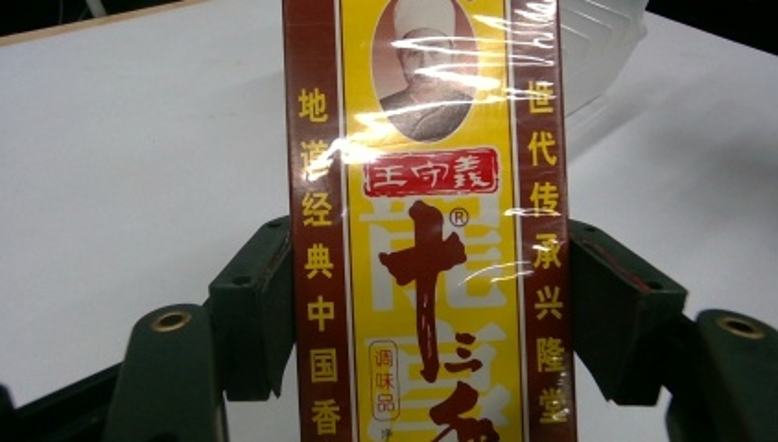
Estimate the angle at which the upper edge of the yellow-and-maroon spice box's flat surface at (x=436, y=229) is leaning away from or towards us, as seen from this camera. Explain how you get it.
Normal (right, down, forward): (0.00, -0.03, -1.00)
Result: 0 degrees
